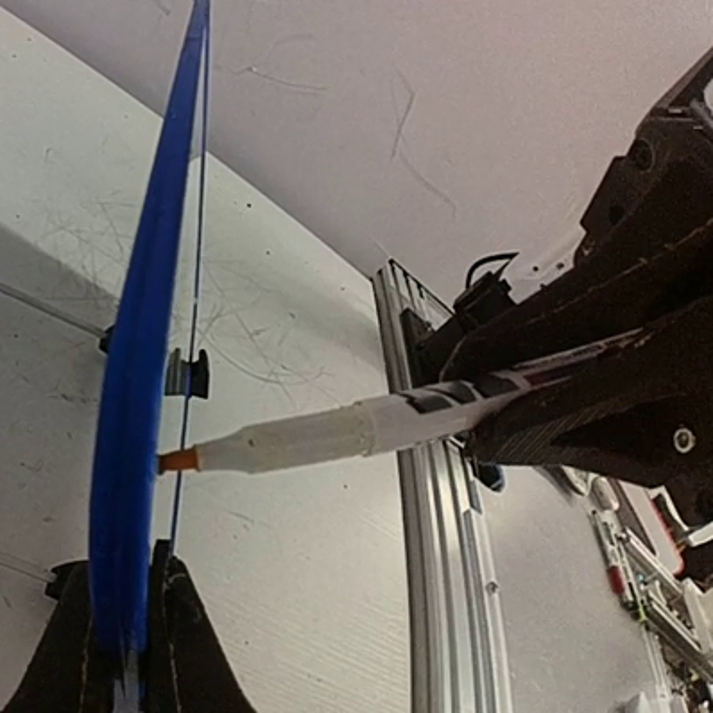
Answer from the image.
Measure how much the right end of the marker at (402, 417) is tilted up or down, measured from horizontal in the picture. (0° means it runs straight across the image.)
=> Up by 16°
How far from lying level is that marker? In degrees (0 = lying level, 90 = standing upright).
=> 40°
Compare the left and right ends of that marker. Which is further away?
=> Right
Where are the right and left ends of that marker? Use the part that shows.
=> (638, 339) and (160, 473)
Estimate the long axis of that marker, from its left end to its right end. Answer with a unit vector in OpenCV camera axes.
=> [0.93, -0.21, 0.32]
